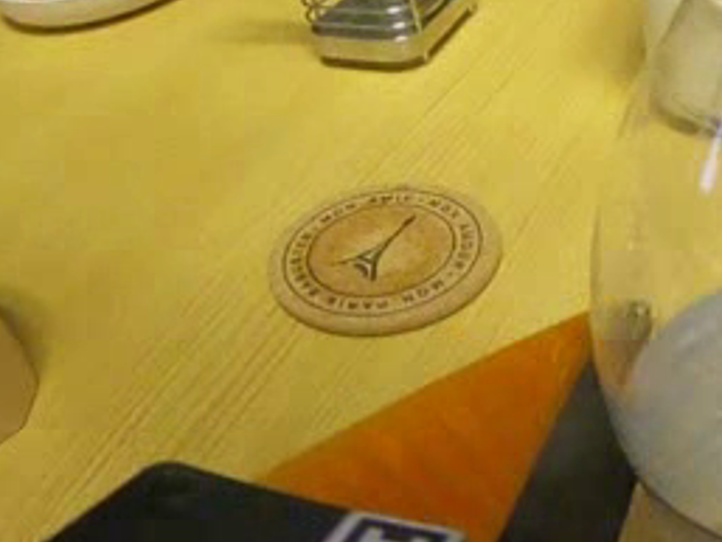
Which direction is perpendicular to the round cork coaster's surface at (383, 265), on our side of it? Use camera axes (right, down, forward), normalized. [-0.29, -0.71, -0.64]
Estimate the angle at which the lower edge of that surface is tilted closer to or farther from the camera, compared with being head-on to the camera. Closer to the camera by 48 degrees
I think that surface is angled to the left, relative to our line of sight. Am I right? Yep
